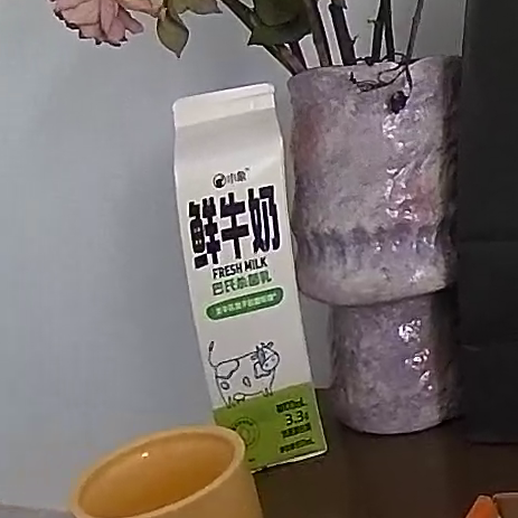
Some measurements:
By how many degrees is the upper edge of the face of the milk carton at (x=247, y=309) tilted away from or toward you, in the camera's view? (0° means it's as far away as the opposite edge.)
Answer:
11 deg toward me.
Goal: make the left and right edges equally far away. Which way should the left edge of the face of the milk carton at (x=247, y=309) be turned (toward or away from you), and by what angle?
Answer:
Turn it 4 deg away from me.
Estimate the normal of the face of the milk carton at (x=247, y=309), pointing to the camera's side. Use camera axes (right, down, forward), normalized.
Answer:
x=0.08, y=0.13, z=-0.99
